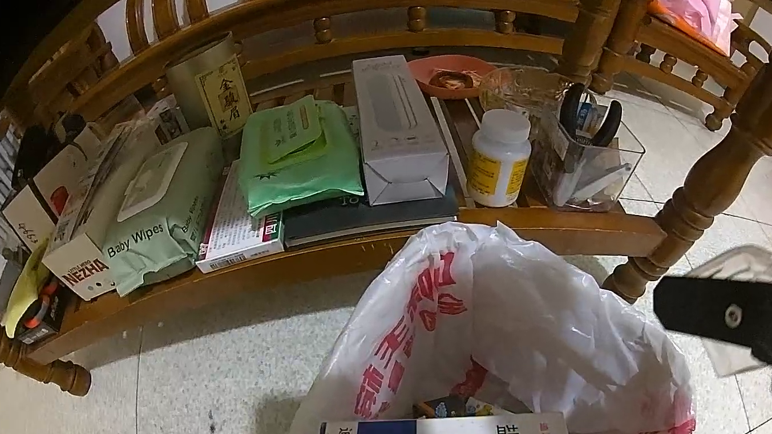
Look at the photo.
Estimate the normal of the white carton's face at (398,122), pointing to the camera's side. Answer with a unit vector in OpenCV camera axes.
(-0.07, -0.68, -0.73)
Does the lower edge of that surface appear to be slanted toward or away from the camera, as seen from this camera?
Toward
